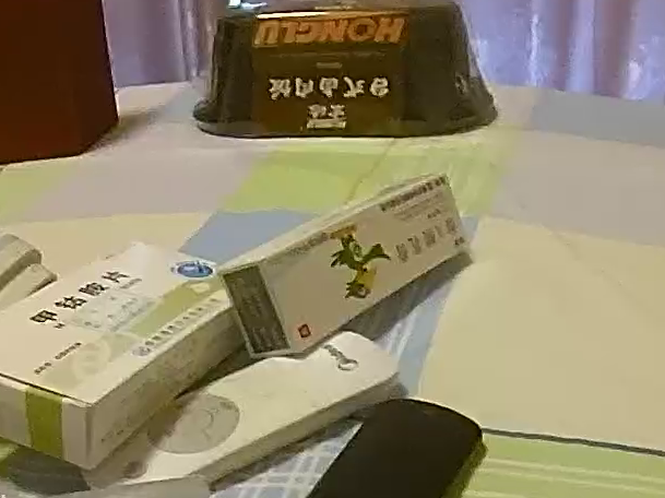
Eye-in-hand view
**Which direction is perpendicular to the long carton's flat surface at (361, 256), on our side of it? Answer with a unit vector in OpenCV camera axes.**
[0.71, -0.17, -0.68]

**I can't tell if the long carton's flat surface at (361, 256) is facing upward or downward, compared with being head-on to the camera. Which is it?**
upward

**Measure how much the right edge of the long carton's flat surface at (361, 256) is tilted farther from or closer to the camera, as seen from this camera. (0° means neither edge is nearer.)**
farther from the camera by 48°

